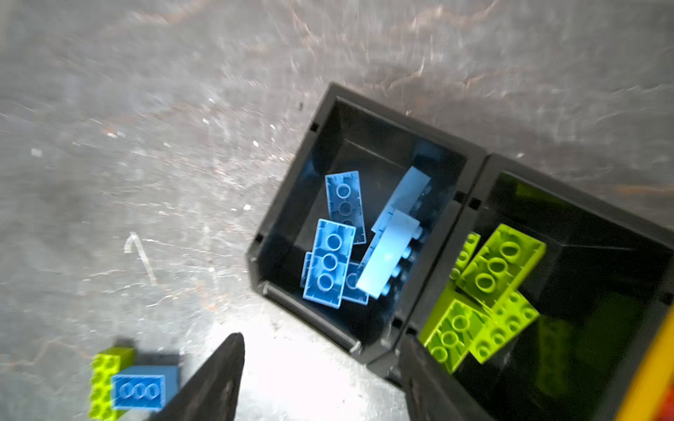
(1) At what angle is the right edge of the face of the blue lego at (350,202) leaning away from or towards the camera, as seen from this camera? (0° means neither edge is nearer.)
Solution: 5 degrees towards
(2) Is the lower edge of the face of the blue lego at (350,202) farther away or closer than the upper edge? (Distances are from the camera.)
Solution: Closer
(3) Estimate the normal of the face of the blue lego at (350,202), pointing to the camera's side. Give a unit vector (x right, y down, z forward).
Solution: [-0.14, -0.11, -0.98]
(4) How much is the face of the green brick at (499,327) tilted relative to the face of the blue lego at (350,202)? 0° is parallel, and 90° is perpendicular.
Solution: 5 degrees
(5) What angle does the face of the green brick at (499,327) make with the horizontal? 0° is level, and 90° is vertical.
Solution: 3 degrees
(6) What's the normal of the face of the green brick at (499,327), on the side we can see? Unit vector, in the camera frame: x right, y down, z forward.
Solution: [-0.08, -0.06, -0.99]
